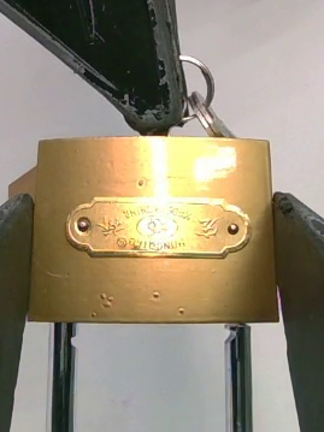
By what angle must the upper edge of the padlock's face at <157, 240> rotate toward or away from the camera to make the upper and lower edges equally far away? turn it toward the camera by 2 deg
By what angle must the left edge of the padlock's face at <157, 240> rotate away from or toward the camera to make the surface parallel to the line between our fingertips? turn it away from the camera by 2 deg
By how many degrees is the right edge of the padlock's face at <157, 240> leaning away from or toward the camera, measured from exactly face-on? away from the camera by 1 deg
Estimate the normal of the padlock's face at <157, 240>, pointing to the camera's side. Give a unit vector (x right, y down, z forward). [0.03, -0.08, -1.00]
